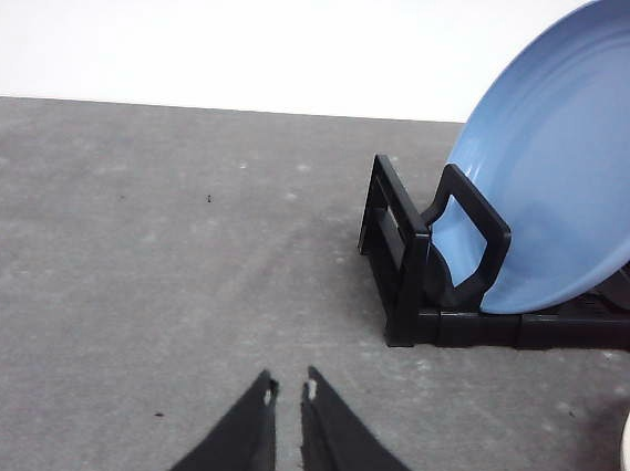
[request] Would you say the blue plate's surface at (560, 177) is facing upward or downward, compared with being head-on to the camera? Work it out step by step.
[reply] Normal (right, down, forward): [-0.90, -0.33, -0.27]
Result: up
